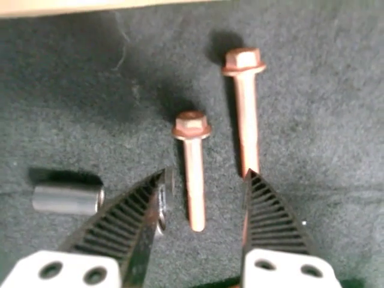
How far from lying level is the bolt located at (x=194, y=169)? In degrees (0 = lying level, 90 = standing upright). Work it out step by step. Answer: Ends: upper (x=190, y=111); lower (x=198, y=231)
Axis, lower to upper (right, down, forward): x=-0.06, y=-0.88, z=-0.48
Up: x=-0.01, y=0.37, z=-0.93
Result: 7°
